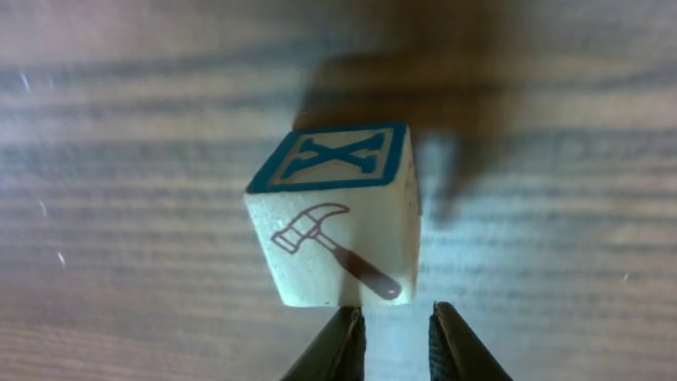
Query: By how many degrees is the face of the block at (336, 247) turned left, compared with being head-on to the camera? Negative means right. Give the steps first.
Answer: Normal (right, down, forward): (-0.18, 0.48, -0.86)
Result: 13
